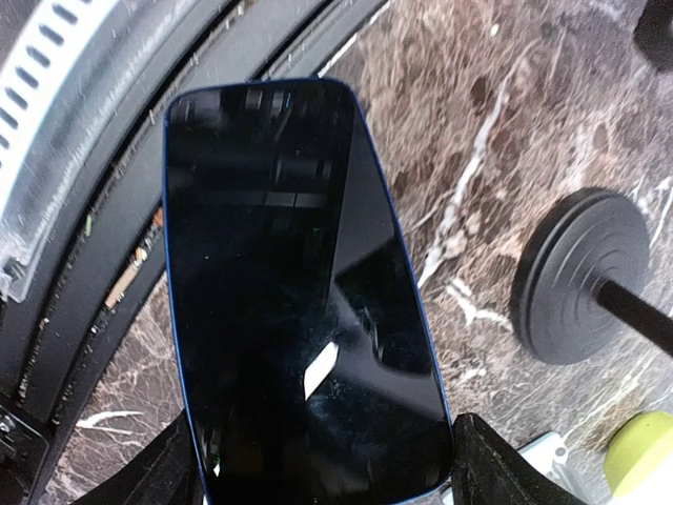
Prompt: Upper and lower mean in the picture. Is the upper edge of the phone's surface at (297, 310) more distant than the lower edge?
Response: yes

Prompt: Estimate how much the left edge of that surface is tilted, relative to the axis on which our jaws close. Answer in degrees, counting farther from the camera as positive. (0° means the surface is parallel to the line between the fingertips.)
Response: -7

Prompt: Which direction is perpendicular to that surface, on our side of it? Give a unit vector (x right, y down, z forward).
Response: (0.15, -0.34, -0.93)

